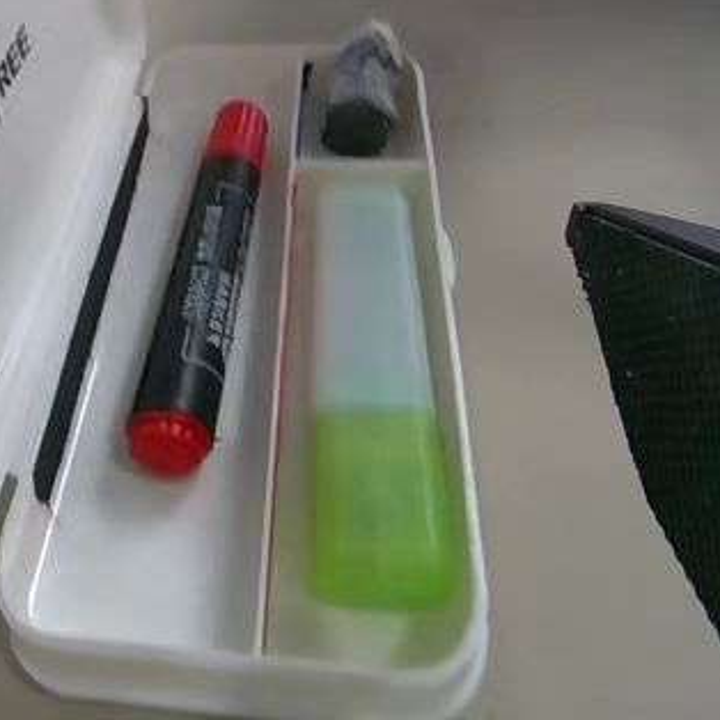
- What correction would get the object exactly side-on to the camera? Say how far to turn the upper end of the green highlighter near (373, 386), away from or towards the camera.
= turn it 45° towards the camera
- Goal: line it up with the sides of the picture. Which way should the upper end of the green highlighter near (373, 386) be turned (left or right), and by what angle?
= turn it 5° right
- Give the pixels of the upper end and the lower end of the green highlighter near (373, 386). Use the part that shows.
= (354, 182) and (394, 611)
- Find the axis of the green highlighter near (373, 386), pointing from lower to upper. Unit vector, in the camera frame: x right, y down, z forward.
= x=-0.05, y=-0.72, z=0.69
